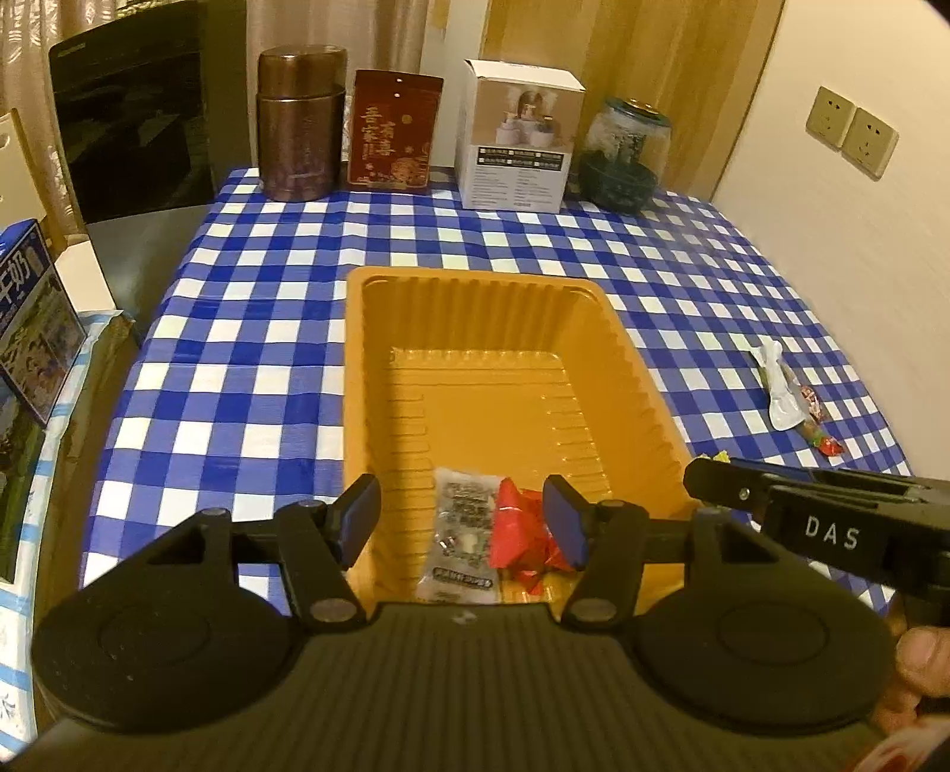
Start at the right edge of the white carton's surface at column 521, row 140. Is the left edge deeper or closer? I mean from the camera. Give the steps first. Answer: Normal (right, down, forward): x=0.12, y=0.77, z=-0.62
Result: closer
